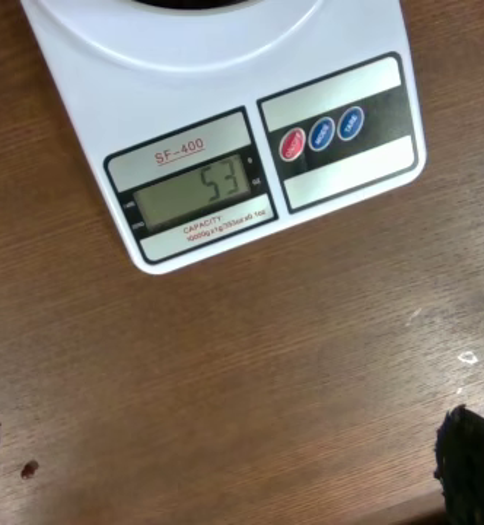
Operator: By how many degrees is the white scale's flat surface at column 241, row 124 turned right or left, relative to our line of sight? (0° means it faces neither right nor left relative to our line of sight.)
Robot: Right by 10°
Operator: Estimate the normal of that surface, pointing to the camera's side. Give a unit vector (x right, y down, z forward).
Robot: (0.17, 0.35, -0.92)
